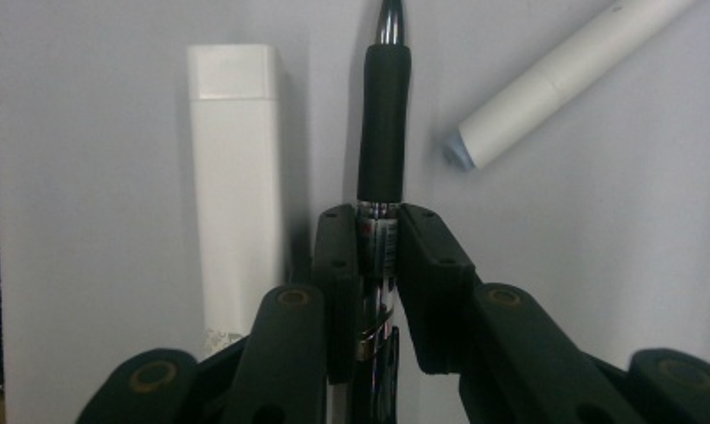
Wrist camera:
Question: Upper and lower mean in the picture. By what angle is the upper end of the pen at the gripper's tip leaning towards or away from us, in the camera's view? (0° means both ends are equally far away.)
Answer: Towards by 6 deg

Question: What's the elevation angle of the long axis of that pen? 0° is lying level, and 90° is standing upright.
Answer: 4 deg

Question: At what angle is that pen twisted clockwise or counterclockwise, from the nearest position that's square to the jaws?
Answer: CW by 1 deg

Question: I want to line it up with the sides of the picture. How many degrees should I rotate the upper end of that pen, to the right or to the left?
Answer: Turn it left by 2 deg

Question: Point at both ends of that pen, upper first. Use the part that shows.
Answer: (387, 0) and (373, 423)

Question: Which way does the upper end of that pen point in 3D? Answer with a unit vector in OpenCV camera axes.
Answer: (0.03, -1.00, -0.08)

